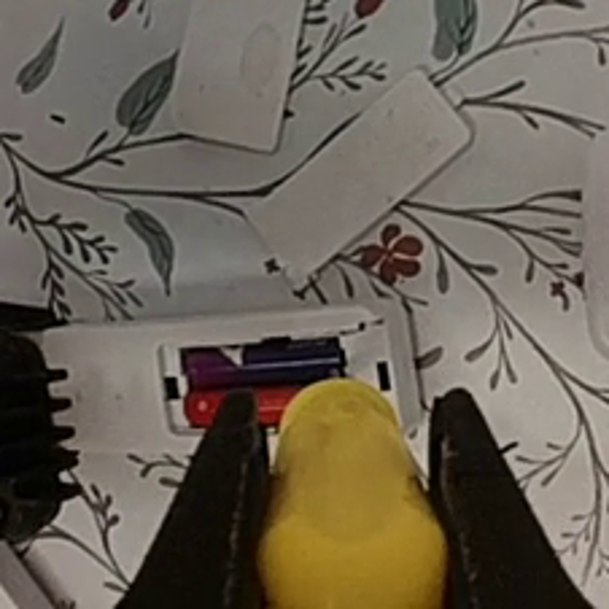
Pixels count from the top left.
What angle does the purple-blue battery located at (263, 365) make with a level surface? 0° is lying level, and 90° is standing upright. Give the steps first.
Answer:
Ends: right (344, 357); left (182, 370)
Axis, left to right (right, down, forward): [0.92, -0.11, -0.38]
Up: [-0.43, 0.04, -0.90]
Result: 3 deg
